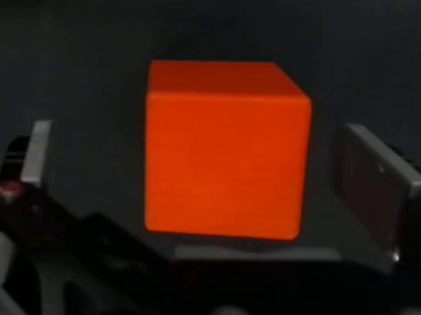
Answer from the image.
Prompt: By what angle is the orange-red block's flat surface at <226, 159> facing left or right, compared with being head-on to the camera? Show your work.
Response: Normal (right, down, forward): x=0.04, y=0.39, z=-0.92
Result: Right by 4 degrees.

